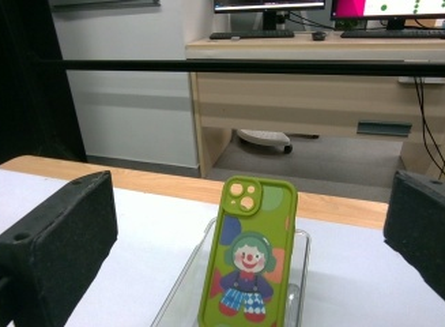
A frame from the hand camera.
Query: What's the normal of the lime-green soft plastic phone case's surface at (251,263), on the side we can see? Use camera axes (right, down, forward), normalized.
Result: (-0.25, -0.38, -0.89)
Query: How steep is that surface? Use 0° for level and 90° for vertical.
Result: 41 deg
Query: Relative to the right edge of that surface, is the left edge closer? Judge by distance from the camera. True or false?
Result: false
